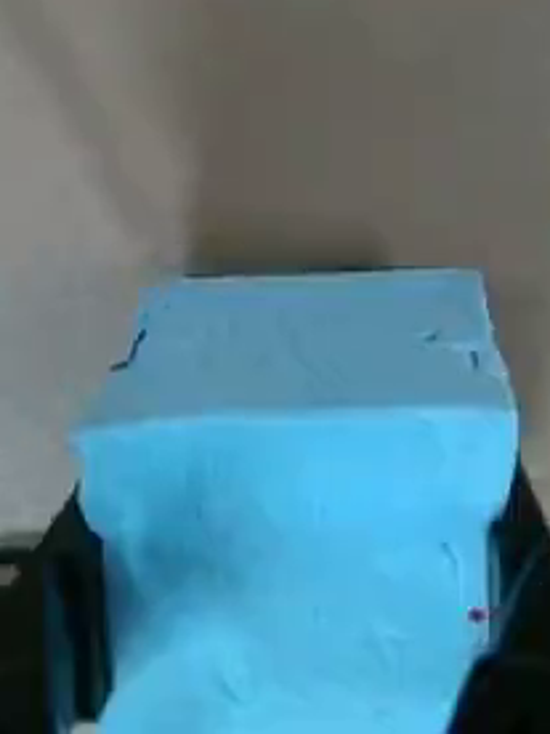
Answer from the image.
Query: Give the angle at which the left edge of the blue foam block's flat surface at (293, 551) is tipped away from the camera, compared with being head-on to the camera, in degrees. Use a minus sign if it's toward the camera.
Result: 5
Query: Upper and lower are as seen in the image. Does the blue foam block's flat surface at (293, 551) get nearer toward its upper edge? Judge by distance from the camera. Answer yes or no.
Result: yes
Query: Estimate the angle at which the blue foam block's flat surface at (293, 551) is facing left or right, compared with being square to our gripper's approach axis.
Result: 0°
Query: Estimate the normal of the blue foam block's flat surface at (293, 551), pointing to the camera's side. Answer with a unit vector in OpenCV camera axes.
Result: (-0.10, 0.35, -0.93)
